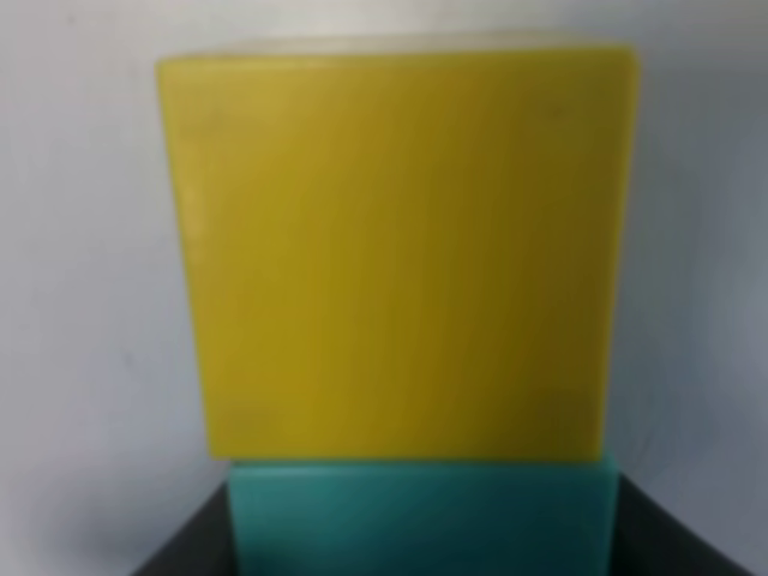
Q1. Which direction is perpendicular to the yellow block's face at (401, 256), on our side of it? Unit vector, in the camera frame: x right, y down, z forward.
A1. (-0.02, 0.36, -0.93)

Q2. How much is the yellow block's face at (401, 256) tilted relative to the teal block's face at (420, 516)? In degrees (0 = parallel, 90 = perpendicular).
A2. 1°

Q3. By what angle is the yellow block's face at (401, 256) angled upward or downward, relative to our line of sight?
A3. 18° down

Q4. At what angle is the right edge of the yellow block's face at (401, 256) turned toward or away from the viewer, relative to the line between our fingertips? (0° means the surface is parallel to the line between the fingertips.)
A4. 1° toward

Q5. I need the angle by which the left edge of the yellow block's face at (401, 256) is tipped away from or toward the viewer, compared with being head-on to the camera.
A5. 0°

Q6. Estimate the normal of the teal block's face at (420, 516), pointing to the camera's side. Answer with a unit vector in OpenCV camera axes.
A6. (-0.03, 0.34, -0.94)

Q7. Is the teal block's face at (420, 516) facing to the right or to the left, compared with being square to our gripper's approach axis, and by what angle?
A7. 2° left

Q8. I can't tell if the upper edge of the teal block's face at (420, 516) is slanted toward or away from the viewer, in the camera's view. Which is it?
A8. toward

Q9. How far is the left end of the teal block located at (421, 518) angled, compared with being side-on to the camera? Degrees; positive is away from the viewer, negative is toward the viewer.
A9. 0

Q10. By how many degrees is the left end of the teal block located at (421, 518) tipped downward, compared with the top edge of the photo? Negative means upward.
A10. 1

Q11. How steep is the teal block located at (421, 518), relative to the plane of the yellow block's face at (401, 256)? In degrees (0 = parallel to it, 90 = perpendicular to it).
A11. 1°

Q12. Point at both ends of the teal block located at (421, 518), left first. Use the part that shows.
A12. (226, 522) and (621, 517)

